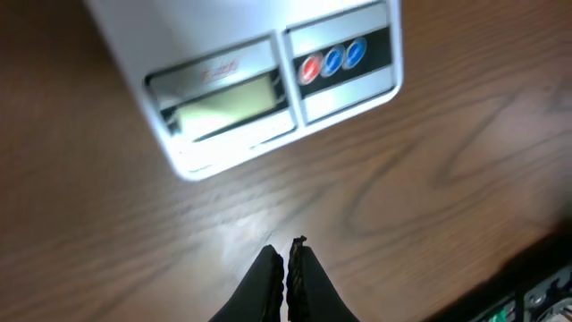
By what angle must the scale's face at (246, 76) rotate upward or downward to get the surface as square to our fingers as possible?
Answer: Turn it downward by 2°.
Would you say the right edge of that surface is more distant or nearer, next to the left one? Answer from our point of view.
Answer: More distant.
